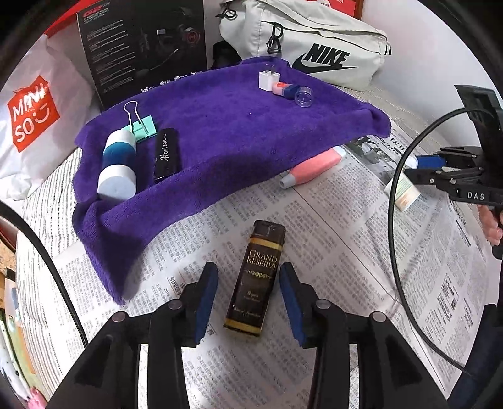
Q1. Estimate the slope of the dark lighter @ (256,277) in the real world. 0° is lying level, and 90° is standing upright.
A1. 3°

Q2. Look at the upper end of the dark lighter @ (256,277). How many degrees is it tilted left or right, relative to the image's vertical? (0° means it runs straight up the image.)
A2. Right by 15°

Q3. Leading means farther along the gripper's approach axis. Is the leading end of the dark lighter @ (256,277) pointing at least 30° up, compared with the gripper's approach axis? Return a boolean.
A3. True

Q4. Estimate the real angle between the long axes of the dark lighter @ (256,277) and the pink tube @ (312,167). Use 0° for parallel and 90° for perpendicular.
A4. 40°

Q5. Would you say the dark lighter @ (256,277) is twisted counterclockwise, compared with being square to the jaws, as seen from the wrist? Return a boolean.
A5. False

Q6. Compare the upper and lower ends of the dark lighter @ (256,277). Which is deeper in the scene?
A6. Upper

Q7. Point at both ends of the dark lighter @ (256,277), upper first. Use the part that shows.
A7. (270,221) and (240,332)

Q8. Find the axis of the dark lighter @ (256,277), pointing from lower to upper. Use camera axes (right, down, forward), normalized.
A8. [0.26, -0.82, 0.50]

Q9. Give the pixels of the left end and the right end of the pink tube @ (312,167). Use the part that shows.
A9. (280,186) and (344,150)

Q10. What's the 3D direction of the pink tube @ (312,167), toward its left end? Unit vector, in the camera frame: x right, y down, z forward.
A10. [-0.82, 0.48, -0.32]

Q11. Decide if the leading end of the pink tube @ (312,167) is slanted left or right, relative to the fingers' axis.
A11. Right

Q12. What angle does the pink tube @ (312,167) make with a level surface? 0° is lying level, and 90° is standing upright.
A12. 1°

